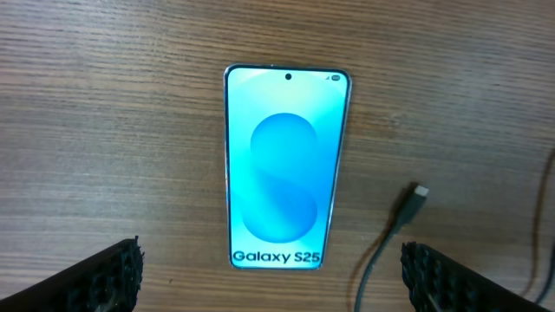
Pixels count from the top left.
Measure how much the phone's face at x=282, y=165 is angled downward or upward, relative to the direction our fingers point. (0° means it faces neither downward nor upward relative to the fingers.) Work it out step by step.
Normal (right, down, forward): (0.03, 0.40, -0.91)
Fingers: (0.00, -0.44, 0.90)
Result: Upward by 2°
